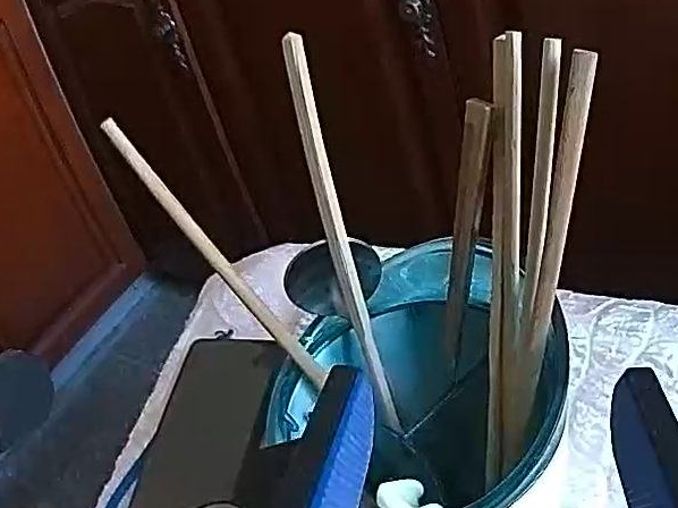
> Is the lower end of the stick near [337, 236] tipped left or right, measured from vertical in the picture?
Right.
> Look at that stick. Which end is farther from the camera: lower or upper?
The lower end.
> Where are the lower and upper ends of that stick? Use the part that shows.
[394, 437] and [288, 33]
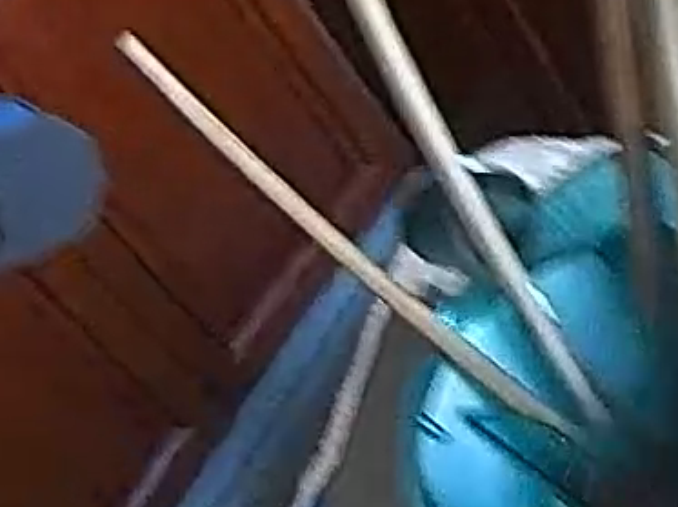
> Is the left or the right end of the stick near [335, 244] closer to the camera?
The left end.
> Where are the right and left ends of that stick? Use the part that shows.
[567, 437] and [120, 34]
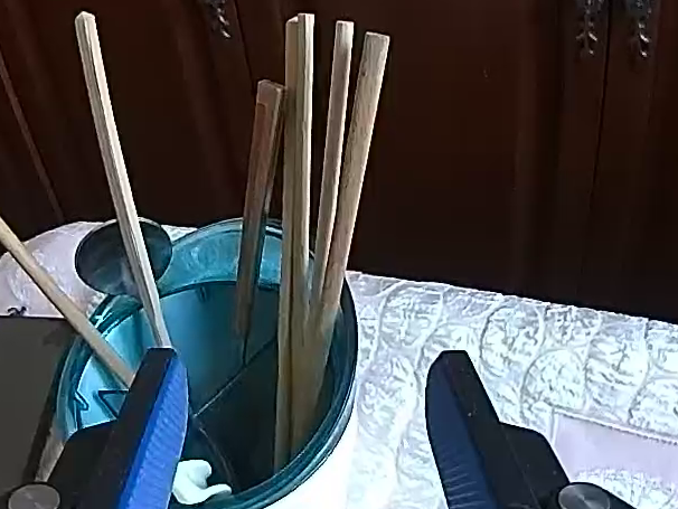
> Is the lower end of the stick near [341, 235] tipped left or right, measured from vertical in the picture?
Left.
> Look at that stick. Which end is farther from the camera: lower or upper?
The lower end.
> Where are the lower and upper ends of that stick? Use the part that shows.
[300, 436] and [379, 34]
